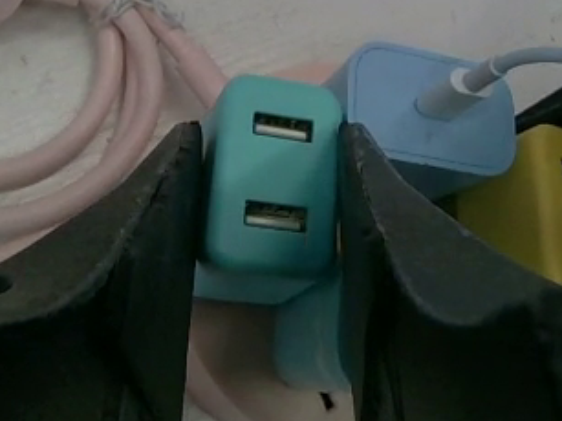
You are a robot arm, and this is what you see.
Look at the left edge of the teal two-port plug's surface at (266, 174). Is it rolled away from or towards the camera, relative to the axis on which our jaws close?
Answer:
towards
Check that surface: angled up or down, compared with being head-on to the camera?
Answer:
up
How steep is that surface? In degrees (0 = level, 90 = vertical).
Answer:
8 degrees
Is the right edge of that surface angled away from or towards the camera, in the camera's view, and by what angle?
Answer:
11 degrees away
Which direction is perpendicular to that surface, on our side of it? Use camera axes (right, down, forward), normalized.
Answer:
[0.20, -0.12, -0.97]
